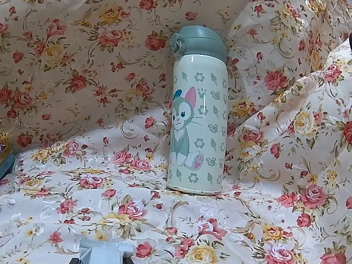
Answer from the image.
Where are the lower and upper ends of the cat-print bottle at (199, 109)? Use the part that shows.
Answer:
(192, 193) and (197, 25)
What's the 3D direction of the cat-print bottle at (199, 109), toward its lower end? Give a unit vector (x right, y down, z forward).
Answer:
[-0.08, 0.99, -0.08]
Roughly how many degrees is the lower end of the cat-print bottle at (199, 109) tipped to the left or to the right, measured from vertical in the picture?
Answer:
left by 2°
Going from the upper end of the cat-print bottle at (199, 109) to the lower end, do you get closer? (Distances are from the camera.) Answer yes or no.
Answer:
yes
